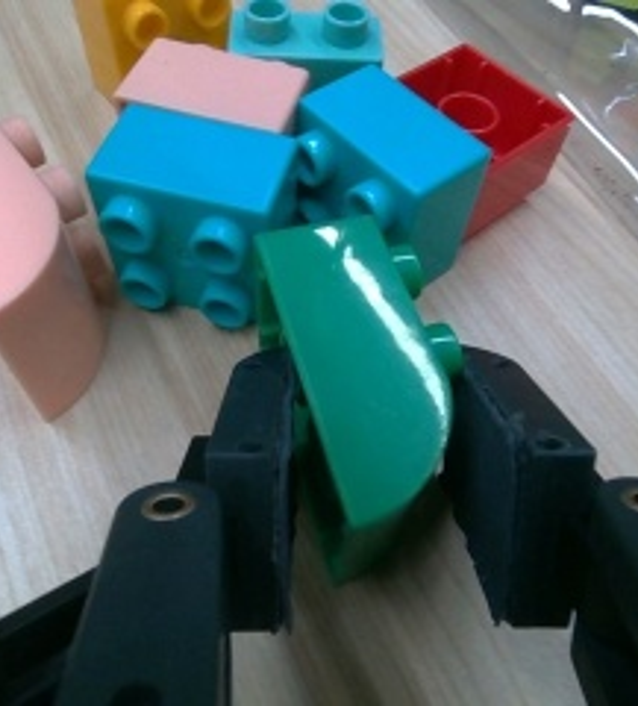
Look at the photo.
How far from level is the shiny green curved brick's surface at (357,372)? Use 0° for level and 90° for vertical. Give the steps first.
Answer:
Normal (right, down, forward): [0.05, -0.43, -0.90]
Up: [0.06, -0.53, -0.85]
Result: 7 degrees
